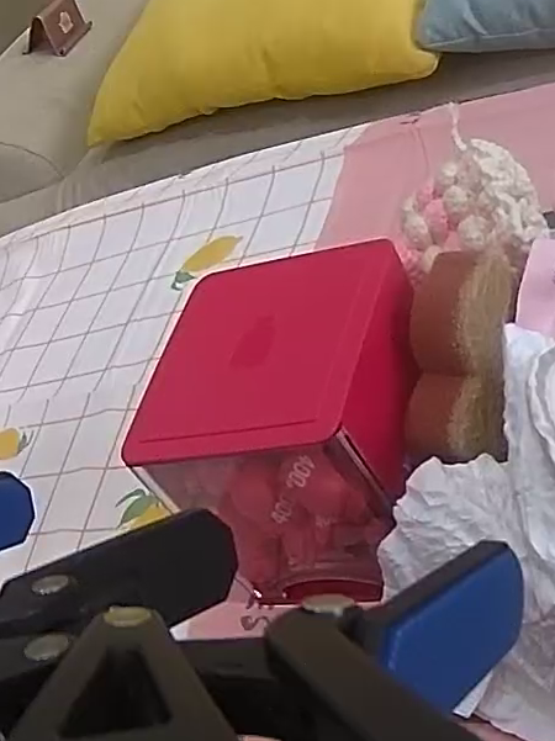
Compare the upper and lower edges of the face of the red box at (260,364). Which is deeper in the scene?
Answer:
upper
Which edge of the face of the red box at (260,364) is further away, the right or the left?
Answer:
left
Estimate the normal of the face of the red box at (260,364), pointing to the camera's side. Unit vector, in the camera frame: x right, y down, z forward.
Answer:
[-0.47, -0.65, -0.60]
